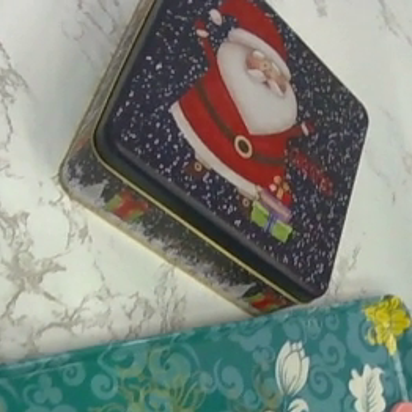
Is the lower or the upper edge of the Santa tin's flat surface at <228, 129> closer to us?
The lower edge
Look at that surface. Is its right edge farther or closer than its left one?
Farther
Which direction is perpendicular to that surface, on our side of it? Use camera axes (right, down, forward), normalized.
(0.58, -0.32, -0.75)
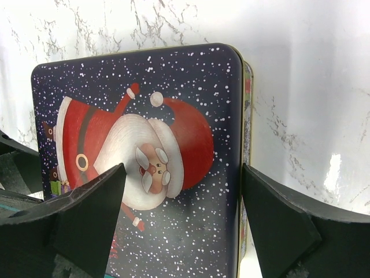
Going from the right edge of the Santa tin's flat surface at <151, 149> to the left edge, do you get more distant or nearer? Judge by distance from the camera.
More distant
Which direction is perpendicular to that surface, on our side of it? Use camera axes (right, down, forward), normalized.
(-0.41, 0.13, -0.90)
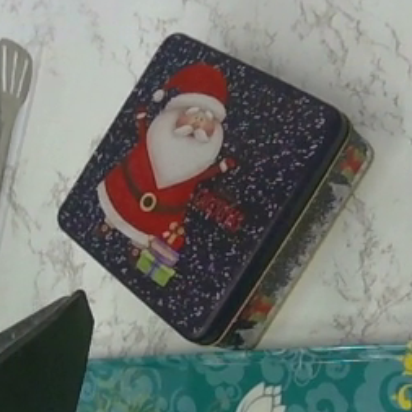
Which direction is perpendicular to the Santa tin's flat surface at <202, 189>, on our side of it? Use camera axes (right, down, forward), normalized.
(-0.53, -0.29, -0.80)
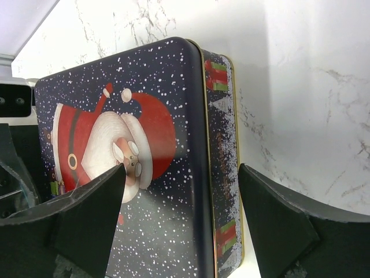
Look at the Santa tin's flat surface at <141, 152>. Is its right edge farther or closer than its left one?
Closer
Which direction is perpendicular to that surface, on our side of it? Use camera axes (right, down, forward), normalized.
(-0.54, 0.10, -0.84)
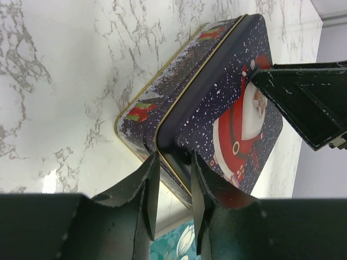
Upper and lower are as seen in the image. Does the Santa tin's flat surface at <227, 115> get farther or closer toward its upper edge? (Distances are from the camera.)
Closer
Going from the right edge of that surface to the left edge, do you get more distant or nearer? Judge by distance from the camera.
Nearer
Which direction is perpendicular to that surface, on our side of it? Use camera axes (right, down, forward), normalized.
(0.71, 0.13, -0.69)
